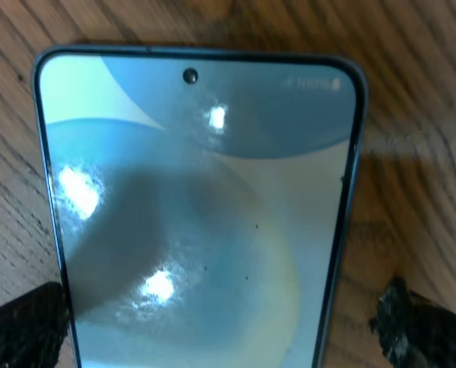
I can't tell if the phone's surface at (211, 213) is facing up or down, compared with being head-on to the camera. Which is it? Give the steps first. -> Normal (right, down, forward): [-0.10, 0.34, -0.93]
Result: Down.
